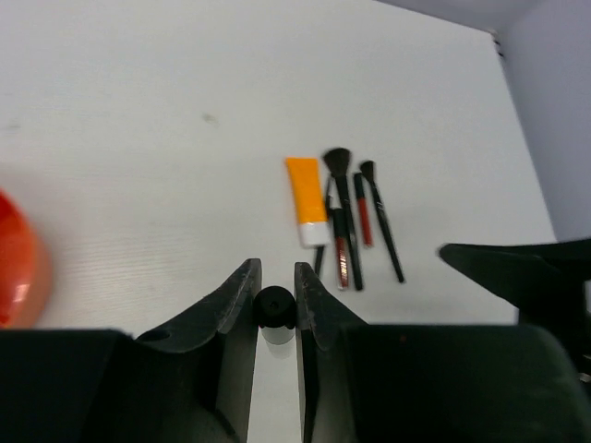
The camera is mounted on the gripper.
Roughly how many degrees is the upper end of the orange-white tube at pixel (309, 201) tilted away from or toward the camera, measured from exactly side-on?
Away from the camera by 22 degrees
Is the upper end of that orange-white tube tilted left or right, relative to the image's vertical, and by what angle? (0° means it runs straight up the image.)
Left by 7 degrees
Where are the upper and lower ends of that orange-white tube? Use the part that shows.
(303, 155) and (314, 246)
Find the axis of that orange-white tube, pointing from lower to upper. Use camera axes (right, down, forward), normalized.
x=-0.10, y=-0.94, z=0.32
